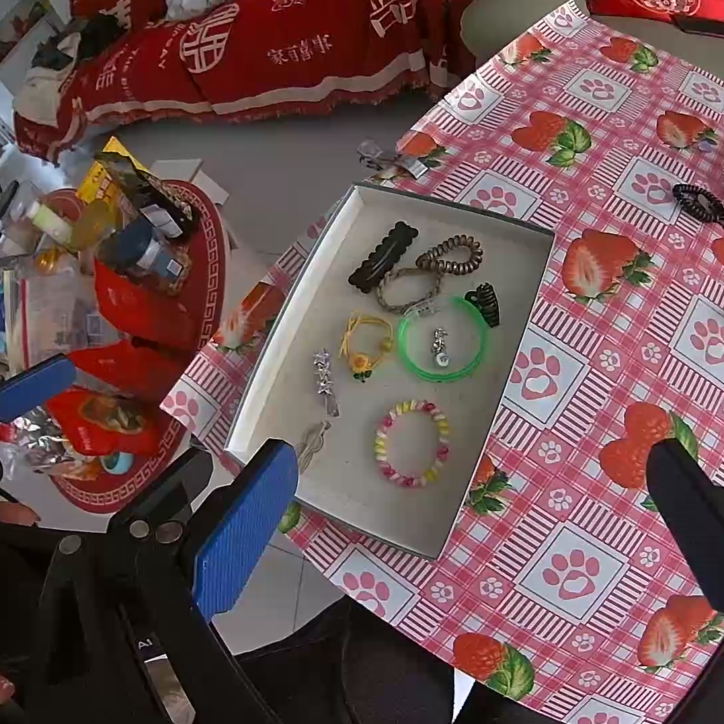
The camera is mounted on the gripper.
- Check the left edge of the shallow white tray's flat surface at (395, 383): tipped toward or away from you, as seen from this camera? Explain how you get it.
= Normal (right, down, forward): (-0.33, -0.26, -0.91)
Result: away from me
